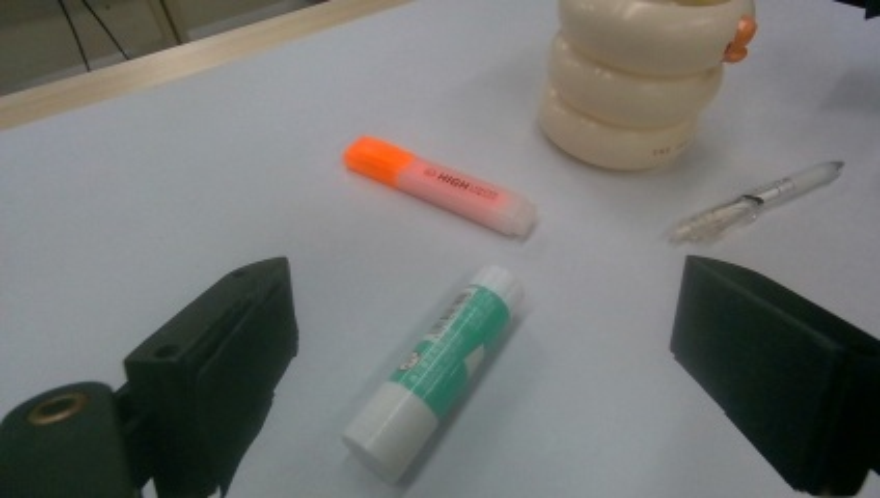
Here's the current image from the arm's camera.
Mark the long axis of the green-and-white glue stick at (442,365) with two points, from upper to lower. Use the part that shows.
(510,273) and (367,466)
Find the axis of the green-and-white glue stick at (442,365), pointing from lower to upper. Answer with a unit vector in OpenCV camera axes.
[0.57, -0.63, 0.53]
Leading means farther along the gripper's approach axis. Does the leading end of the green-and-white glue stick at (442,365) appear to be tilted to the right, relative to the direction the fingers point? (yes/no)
Yes
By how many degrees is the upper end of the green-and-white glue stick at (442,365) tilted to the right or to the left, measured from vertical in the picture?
37 degrees right
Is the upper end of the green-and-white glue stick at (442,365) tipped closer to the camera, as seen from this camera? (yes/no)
No
